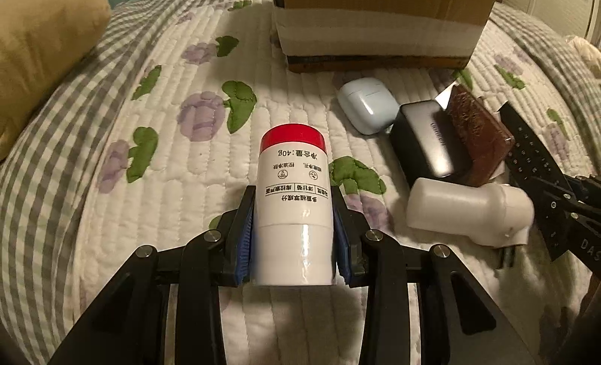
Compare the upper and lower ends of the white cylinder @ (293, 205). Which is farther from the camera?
Upper.
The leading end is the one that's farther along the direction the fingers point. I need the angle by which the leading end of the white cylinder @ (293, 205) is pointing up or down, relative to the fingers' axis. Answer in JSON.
{"direction": "up", "degrees": 35}
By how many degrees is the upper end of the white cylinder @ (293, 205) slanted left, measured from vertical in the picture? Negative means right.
-2
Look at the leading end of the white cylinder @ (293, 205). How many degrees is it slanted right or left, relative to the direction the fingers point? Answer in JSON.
{"direction": "right", "degrees": 2}
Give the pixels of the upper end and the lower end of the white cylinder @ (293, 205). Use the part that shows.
(295, 123) and (290, 287)
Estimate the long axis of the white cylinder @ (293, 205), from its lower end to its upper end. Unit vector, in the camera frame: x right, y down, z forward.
[0.01, -0.88, 0.47]
